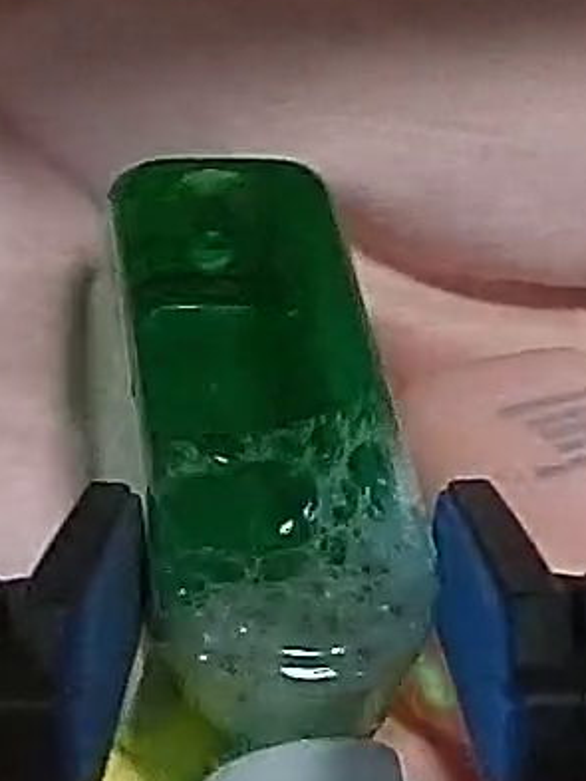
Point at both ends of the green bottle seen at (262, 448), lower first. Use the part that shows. (315, 743) and (212, 151)
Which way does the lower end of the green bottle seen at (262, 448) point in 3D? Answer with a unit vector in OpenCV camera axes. x=0.16, y=0.82, z=-0.55
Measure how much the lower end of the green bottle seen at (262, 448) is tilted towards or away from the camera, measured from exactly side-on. towards by 33°
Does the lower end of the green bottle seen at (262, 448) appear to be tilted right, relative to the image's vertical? yep
